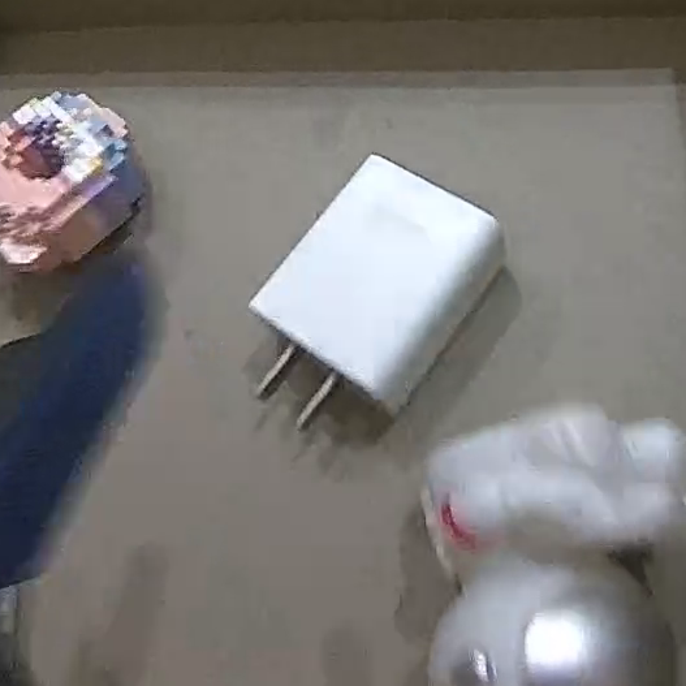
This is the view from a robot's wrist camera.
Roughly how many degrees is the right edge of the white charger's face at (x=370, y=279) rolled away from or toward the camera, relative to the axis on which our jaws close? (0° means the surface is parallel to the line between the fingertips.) Toward by 6°
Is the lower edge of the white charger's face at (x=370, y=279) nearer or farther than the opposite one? Nearer
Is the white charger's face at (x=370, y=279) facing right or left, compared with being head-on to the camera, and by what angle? Left by 13°
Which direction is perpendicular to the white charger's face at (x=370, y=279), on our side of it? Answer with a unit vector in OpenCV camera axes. [-0.23, -0.32, -0.92]
